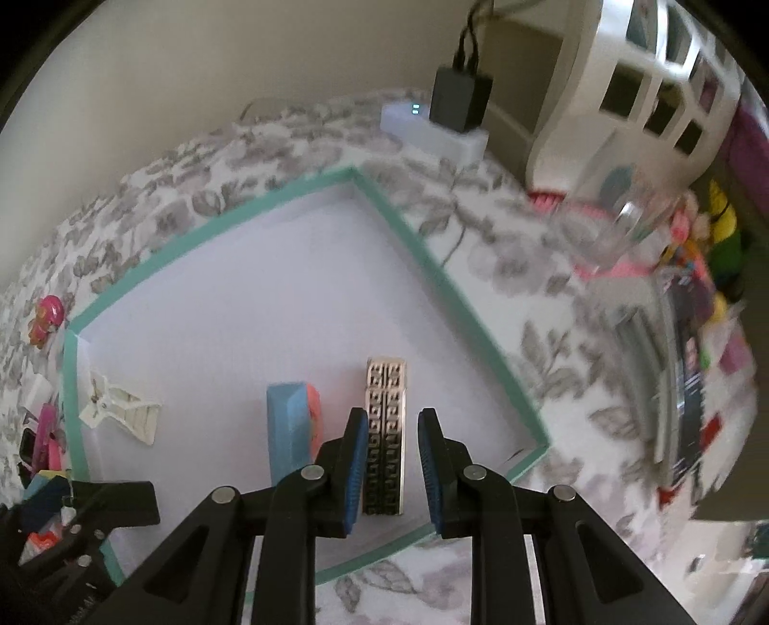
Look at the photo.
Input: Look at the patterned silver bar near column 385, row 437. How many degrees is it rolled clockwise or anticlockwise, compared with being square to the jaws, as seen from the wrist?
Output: Clockwise by 2 degrees.
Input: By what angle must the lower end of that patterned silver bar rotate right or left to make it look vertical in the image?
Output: Turn it right by 2 degrees.
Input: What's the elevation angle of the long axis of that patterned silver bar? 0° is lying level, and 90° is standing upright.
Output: 2 degrees.
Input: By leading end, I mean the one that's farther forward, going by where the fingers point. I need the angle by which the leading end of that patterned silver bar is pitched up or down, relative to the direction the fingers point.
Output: Up by 54 degrees.
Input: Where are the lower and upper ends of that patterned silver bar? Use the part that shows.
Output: column 383, row 515 and column 387, row 357
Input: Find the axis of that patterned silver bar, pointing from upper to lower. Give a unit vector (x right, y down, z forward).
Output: x=-0.03, y=0.90, z=-0.43
